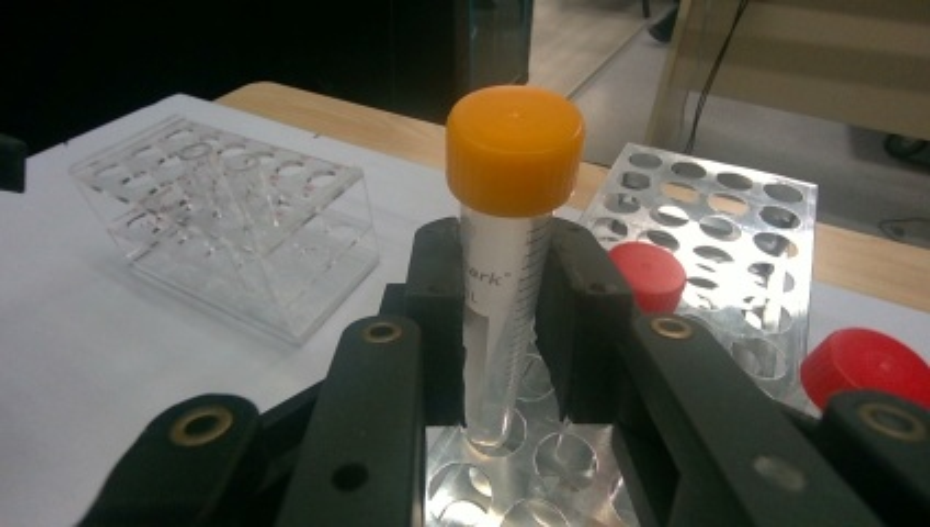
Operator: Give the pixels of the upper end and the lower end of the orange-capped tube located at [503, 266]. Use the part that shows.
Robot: [526, 86] and [481, 446]
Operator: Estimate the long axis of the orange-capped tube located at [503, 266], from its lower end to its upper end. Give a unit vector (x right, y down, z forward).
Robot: x=0.02, y=-0.65, z=-0.76
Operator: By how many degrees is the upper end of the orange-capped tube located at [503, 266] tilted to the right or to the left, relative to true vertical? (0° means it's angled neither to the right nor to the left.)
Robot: Right by 2 degrees
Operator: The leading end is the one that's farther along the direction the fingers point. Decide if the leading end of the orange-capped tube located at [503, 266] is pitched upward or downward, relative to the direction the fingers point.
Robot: Down
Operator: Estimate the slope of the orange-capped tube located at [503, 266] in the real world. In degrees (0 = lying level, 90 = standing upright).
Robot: 83 degrees
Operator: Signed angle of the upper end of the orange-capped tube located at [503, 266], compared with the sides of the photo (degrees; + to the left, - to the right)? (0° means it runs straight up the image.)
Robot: -7
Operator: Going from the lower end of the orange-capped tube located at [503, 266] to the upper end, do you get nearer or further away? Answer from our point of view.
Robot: Nearer
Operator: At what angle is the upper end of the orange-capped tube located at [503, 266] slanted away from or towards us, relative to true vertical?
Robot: Towards by 6 degrees
